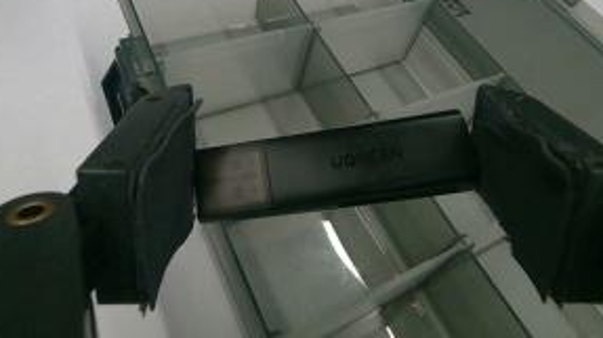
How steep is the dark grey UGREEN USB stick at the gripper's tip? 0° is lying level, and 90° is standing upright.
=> 15°
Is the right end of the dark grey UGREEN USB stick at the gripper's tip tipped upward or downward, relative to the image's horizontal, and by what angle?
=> Upward by 10°
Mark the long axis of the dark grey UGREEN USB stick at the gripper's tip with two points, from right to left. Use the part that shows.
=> (x=473, y=146) and (x=196, y=194)
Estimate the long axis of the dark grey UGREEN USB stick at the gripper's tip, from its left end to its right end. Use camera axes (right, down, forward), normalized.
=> [0.99, -0.17, 0.00]
